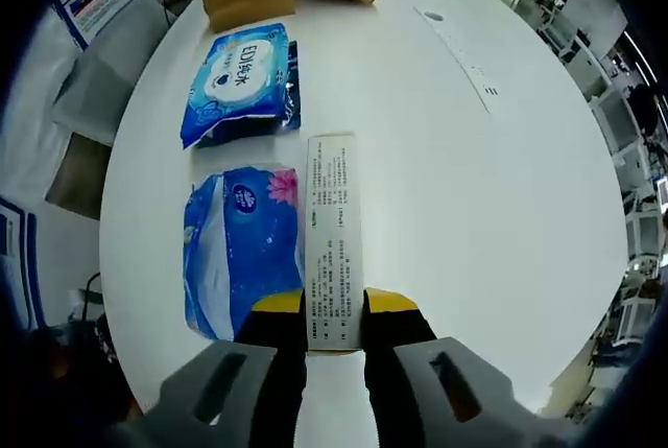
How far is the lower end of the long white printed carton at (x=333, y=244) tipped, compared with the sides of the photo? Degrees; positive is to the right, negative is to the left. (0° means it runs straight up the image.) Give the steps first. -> Ends: lower (x=338, y=352); upper (x=329, y=134)
Result: 2
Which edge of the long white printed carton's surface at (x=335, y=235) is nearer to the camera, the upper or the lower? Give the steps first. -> Normal (right, down, forward): [-0.06, -0.26, -0.96]
Result: the lower edge
